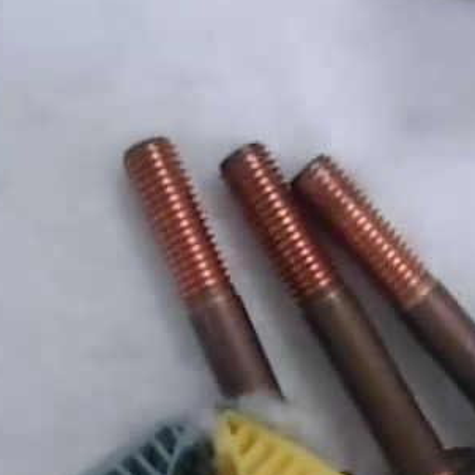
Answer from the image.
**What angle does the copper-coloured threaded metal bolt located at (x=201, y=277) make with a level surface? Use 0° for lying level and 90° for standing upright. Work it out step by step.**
Ends: upper (x=141, y=142); lower (x=259, y=408)
Axis, lower to upper (right, down, forward): (-0.40, -0.91, 0.07)
Up: (0.05, -0.04, -1.00)
Result: 3 degrees

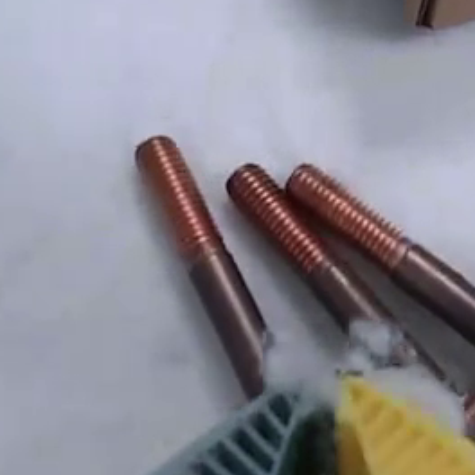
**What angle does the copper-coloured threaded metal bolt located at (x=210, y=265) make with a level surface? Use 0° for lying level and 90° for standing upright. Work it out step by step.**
Ends: upper (x=153, y=137); lower (x=266, y=391)
Axis, lower to upper (right, down, forward): (-0.39, -0.87, 0.31)
Up: (-0.09, -0.28, -0.96)
Result: 1 degree

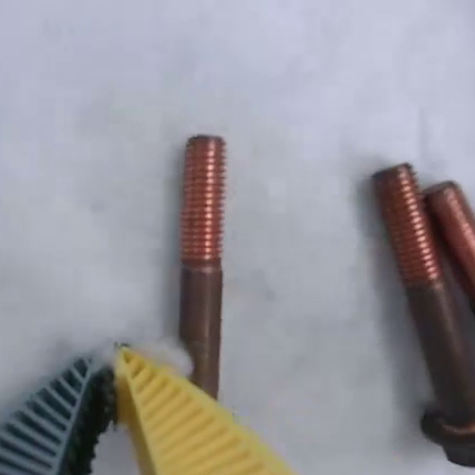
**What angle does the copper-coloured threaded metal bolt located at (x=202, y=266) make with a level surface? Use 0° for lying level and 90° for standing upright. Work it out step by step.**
Ends: lower (x=202, y=396); upper (x=202, y=136)
Axis, upper to lower (right, down, forward): (-0.01, 1.00, 0.10)
Up: (0.24, 0.09, -0.97)
Result: 0 degrees

